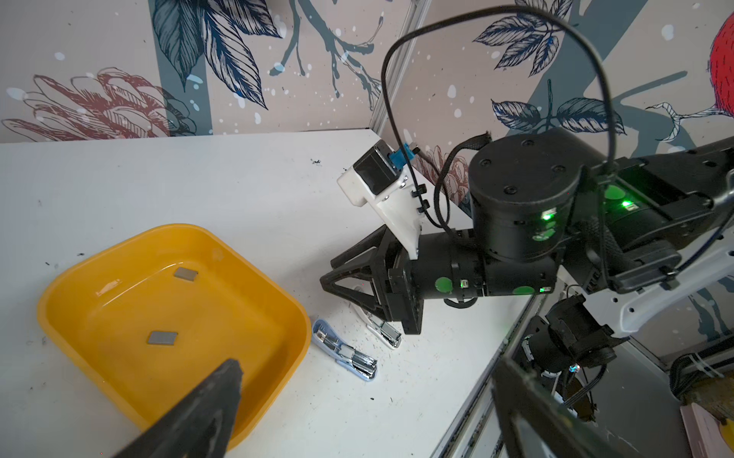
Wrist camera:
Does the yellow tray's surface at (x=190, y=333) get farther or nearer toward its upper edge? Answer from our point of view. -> Farther
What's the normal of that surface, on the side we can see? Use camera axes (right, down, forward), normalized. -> [0.37, -0.70, -0.61]
